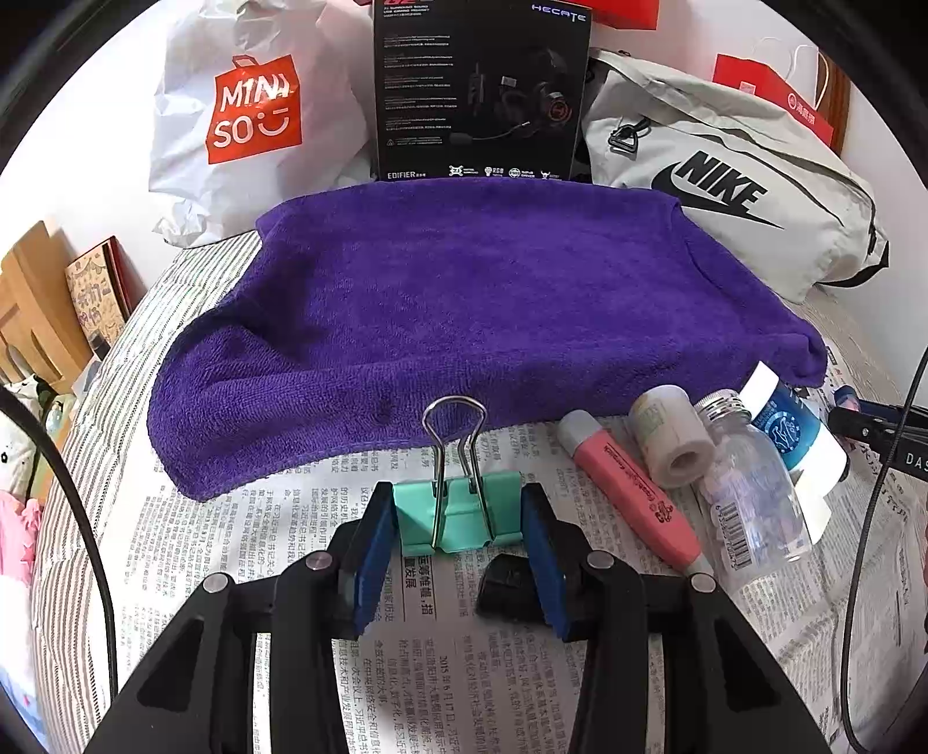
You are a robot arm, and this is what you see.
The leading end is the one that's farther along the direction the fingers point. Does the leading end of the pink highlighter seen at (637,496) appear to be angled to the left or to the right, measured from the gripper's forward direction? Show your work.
Ends: upper (564,417); lower (705,578)
Axis, lower to upper (right, down, forward): x=-0.56, y=-0.63, z=0.53
Fingers: x=-0.02, y=-0.20, z=0.98
Result: to the left

